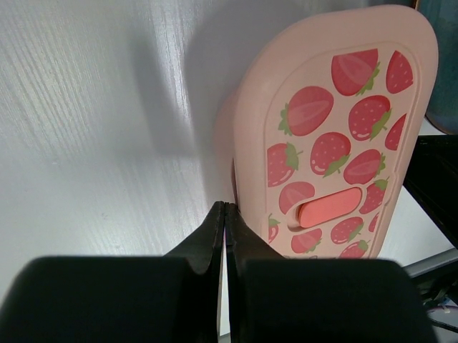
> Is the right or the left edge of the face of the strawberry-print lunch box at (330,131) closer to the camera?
left
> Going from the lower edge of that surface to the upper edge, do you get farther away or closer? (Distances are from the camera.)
closer
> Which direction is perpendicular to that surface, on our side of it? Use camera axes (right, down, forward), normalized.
[0.32, 0.48, -0.82]
